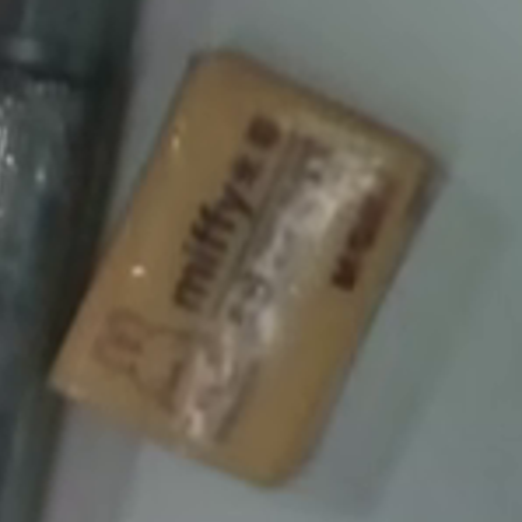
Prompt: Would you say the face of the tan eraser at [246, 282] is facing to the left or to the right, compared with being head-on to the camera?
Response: Left

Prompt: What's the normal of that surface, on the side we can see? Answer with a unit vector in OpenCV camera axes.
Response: (-0.20, 0.09, -0.98)

